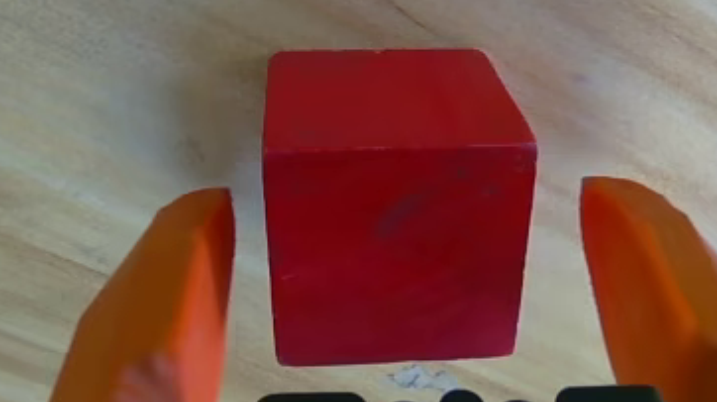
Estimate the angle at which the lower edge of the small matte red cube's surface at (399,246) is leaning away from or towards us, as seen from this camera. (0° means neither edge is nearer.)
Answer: away from us by 35°
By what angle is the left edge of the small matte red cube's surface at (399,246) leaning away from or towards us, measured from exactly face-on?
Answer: towards us by 8°
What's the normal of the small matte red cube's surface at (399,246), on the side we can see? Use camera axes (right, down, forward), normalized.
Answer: x=0.07, y=0.52, z=-0.85
